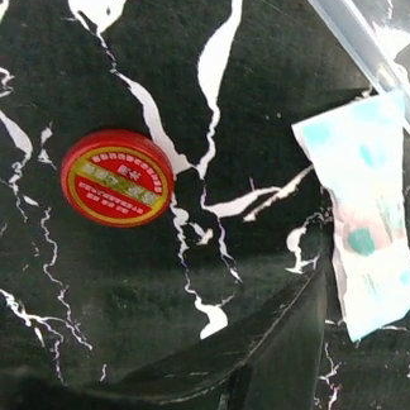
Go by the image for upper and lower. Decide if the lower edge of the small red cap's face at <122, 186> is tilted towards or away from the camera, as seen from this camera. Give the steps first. Normal (right, down, forward): x=0.01, y=0.54, z=-0.84
Result: Away from the camera.
